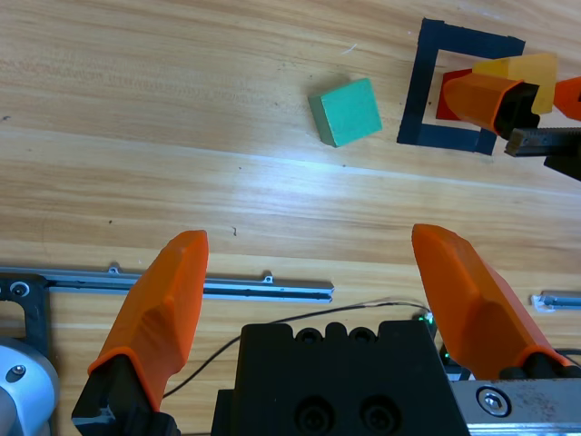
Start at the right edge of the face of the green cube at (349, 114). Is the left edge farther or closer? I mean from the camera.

closer

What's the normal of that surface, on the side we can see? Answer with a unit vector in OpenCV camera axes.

x=0.18, y=0.28, z=-0.94

